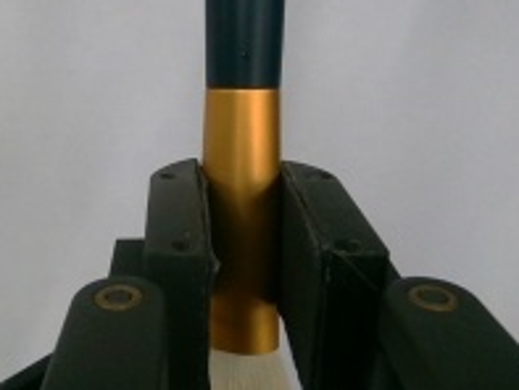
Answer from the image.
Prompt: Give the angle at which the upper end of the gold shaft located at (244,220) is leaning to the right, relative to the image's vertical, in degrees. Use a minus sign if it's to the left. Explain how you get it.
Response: Ends: upper (241,89); lower (247,351)
Result: -1

